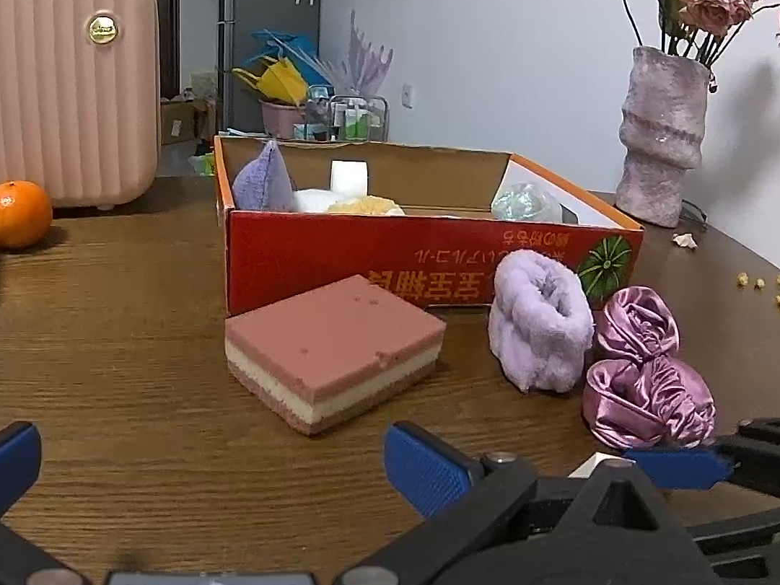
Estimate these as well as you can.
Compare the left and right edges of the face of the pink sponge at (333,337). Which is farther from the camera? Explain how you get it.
Normal (right, down, forward): (0.16, -0.87, -0.46)
Result: the right edge

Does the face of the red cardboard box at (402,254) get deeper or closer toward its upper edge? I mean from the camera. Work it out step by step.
Normal (right, down, forward): (0.30, 0.50, -0.81)
Result: closer

